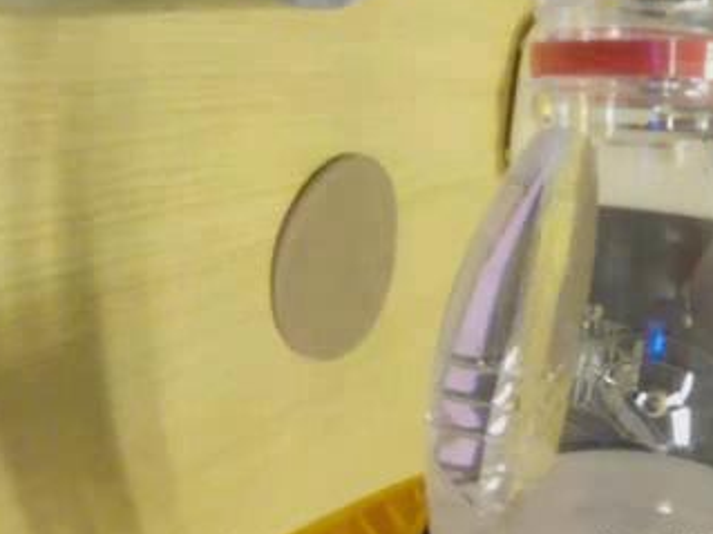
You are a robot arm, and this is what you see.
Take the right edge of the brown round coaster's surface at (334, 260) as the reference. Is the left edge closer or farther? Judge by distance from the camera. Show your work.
Normal (right, down, forward): x=0.81, y=0.26, z=-0.52
Result: Closer
